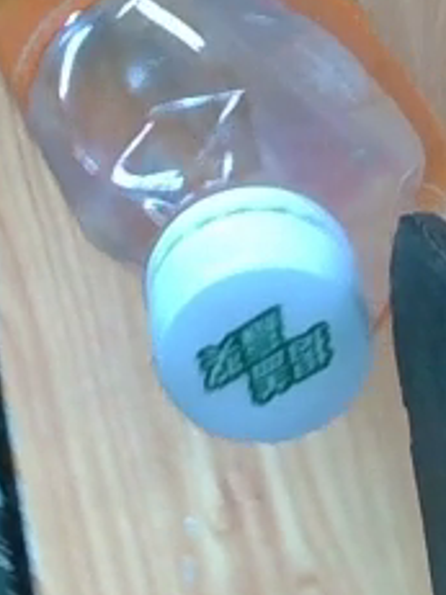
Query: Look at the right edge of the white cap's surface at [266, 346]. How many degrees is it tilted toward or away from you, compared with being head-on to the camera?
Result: 10° away
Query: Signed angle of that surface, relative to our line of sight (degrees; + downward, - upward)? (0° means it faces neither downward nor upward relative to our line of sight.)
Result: 29
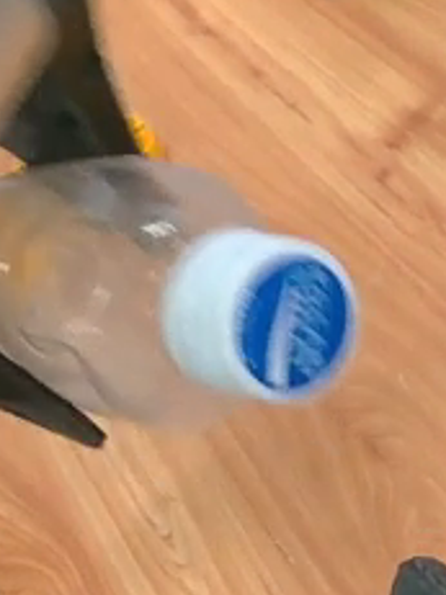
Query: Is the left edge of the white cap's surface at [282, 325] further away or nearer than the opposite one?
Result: nearer
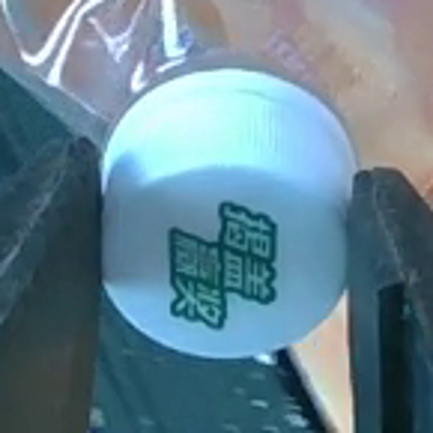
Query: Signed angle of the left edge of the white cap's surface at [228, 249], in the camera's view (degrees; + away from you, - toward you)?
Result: 3
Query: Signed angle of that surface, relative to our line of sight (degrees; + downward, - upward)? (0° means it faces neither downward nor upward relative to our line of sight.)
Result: 27
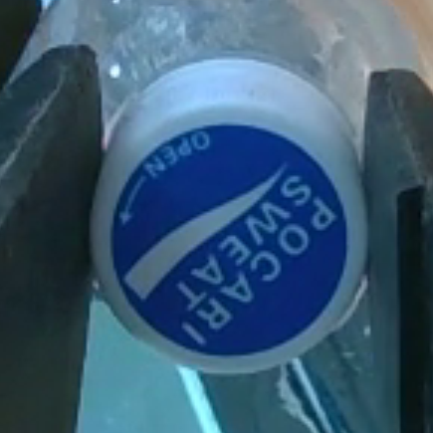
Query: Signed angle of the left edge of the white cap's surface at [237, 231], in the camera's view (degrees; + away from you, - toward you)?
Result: 3
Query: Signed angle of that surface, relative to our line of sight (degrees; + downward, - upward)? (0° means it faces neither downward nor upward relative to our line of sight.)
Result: 24
